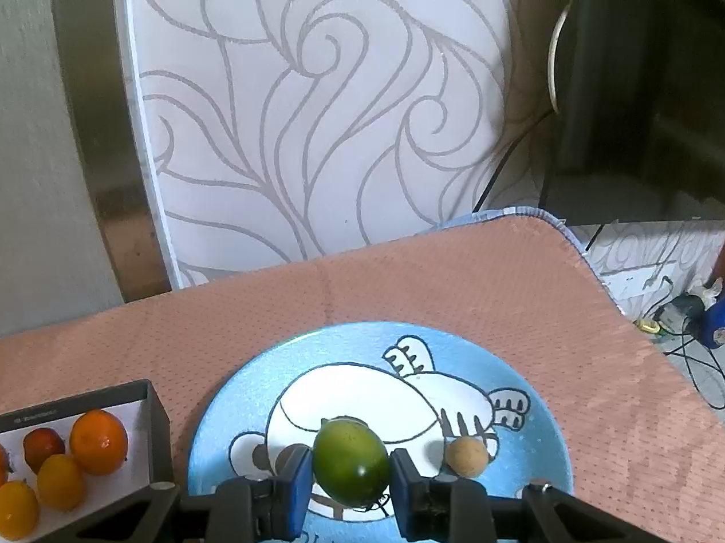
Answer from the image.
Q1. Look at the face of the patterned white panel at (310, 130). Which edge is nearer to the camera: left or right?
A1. Left.

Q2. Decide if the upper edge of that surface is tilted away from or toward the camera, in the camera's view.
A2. Toward.

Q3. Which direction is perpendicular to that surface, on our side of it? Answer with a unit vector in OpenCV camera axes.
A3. x=0.35, y=0.52, z=-0.78

